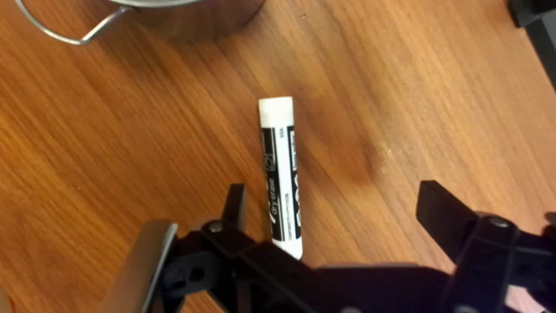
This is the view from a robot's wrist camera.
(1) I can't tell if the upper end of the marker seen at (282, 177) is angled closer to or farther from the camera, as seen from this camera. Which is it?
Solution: closer to the camera
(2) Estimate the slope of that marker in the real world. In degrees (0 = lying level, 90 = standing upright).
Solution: 0°
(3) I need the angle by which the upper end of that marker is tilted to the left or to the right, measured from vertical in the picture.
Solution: 5° to the left
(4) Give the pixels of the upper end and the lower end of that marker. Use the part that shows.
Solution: (274, 97) and (289, 260)
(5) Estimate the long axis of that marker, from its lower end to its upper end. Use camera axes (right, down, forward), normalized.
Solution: (-0.09, -0.98, -0.16)
